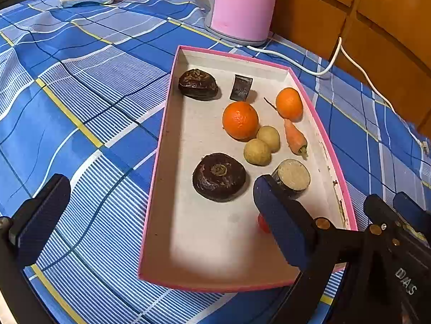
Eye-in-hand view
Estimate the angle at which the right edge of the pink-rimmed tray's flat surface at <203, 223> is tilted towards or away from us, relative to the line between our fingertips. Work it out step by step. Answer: Normal (right, down, forward): [0.26, -0.56, -0.79]
Line between the fingertips: [0.97, -0.03, 0.26]
Result: away from us by 3 deg
